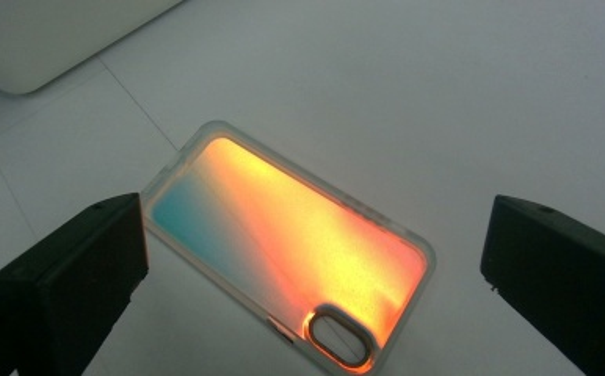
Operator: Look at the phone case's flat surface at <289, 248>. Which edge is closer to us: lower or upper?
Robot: Lower.
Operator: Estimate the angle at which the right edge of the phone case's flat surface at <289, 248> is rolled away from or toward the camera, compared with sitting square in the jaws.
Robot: Toward by 5 degrees.
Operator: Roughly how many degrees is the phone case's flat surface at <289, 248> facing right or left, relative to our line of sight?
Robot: Left by 3 degrees.
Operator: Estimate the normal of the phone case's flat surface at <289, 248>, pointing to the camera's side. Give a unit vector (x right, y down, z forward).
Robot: (-0.02, -0.42, -0.91)
